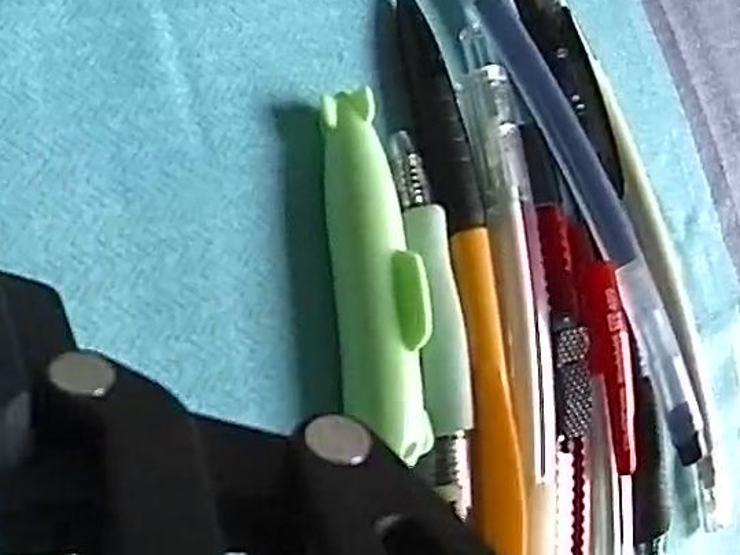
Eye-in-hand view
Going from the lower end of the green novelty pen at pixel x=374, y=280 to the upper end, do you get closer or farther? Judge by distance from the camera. farther
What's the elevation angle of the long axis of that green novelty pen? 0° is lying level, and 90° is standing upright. 3°
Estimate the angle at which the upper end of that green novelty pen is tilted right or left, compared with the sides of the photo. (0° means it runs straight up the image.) left by 8°
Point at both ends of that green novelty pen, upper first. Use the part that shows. x=341, y=92 and x=391, y=468
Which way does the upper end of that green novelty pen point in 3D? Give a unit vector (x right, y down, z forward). x=-0.18, y=-0.96, z=0.20
